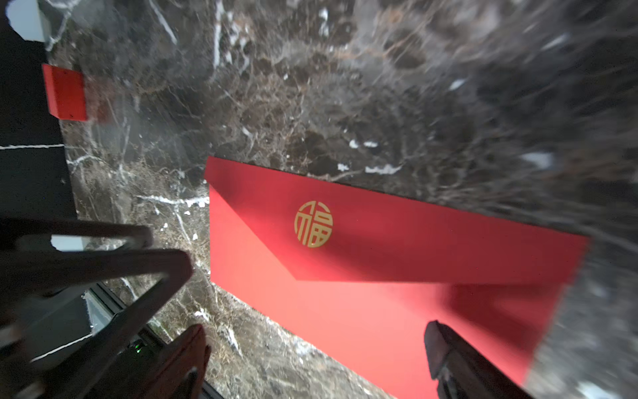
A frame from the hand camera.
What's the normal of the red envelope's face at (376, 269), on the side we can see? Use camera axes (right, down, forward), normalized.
(-0.50, 0.16, -0.85)
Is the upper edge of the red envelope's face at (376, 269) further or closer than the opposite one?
closer
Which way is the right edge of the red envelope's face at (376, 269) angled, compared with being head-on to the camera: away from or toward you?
toward
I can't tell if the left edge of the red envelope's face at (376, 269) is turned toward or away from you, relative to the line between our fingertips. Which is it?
away
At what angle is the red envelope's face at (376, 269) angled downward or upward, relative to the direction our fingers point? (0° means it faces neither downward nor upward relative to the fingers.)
14 degrees up
